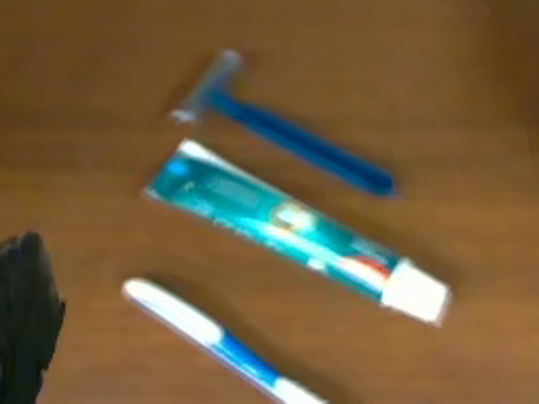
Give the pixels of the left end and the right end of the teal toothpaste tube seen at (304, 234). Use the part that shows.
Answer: (164, 160) and (445, 309)
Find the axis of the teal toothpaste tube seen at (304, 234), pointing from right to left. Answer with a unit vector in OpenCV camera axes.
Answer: (-0.83, -0.44, 0.33)
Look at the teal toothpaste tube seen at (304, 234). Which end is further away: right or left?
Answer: left
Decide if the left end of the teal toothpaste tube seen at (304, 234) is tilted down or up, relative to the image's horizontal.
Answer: up
